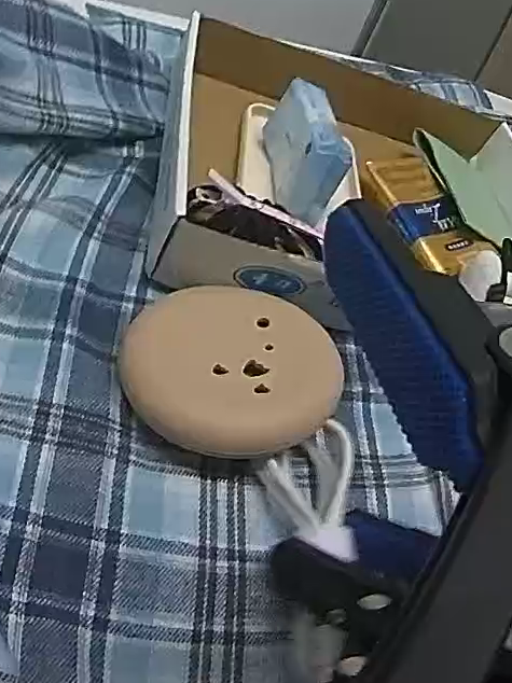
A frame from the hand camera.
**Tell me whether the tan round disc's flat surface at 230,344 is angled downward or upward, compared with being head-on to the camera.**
Up

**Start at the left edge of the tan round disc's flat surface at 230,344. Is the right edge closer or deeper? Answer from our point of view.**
Deeper

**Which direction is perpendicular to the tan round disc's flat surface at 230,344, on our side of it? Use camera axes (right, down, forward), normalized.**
x=0.26, y=-0.68, z=-0.68

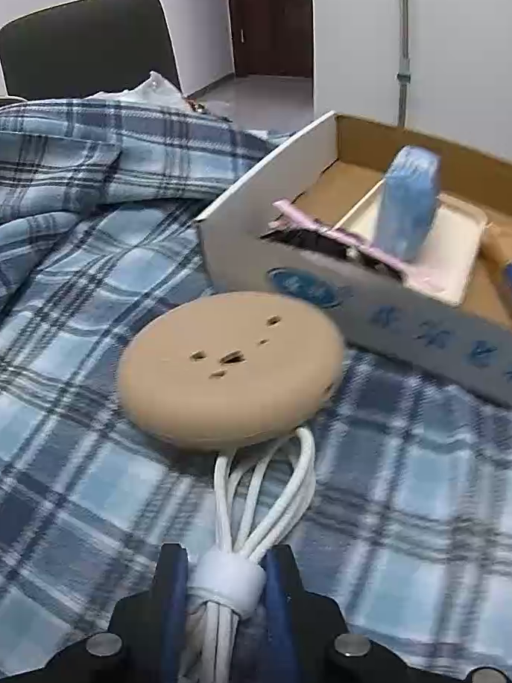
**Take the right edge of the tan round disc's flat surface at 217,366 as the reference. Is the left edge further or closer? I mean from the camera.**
Further

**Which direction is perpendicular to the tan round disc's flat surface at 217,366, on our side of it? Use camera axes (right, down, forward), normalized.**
x=-0.10, y=-0.82, z=-0.56

